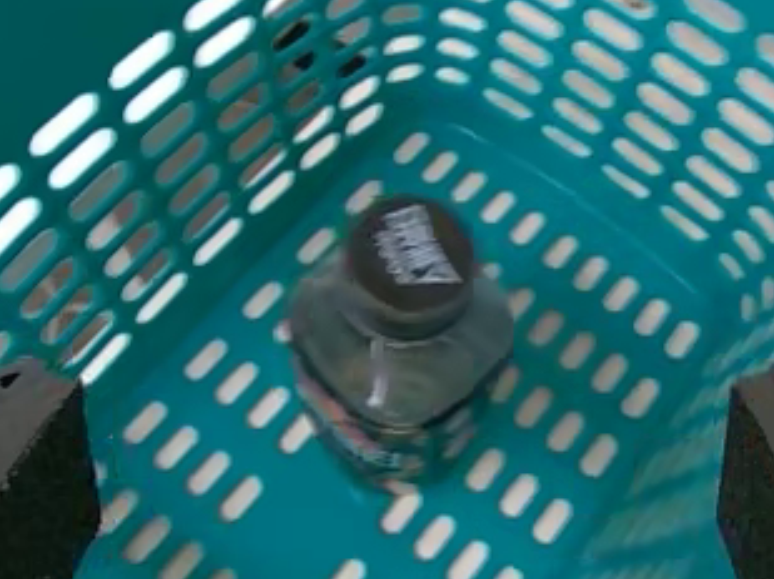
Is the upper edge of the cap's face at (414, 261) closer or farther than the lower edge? Farther
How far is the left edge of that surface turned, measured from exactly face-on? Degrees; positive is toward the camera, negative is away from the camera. 5
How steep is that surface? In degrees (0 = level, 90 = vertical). 3°
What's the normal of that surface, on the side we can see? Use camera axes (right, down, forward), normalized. (0.06, -0.43, -0.90)
